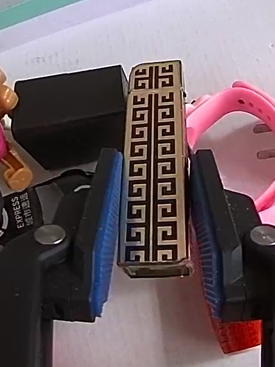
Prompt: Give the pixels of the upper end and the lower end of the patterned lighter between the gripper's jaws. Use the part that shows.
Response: (155, 60) and (154, 278)

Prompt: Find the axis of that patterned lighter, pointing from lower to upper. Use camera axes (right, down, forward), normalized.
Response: [0.03, -0.86, 0.51]

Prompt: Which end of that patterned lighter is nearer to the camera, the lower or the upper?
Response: lower

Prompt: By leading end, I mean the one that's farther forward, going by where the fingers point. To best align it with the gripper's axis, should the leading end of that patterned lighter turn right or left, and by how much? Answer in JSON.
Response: {"turn": "left", "degrees": 1}

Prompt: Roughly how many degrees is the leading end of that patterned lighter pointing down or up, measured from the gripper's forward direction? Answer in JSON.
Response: {"direction": "up", "degrees": 26}

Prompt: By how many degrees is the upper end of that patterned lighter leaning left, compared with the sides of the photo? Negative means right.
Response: 0

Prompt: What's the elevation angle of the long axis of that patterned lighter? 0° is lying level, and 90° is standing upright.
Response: 12°

